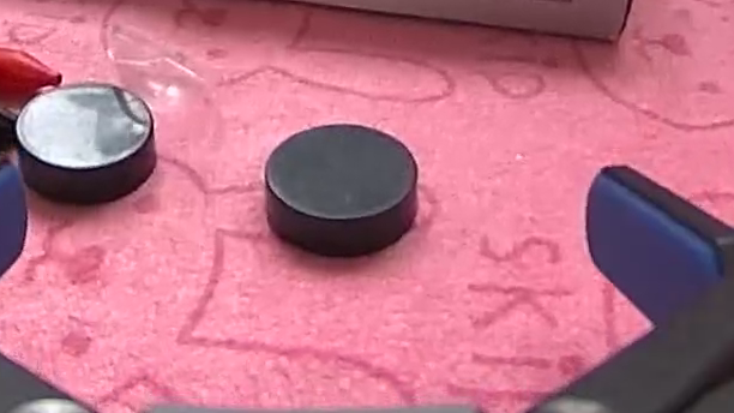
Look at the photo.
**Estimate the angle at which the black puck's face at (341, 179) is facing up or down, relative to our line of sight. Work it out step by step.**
Normal (right, down, forward): [0.02, -0.74, -0.68]
Result: 49 deg up

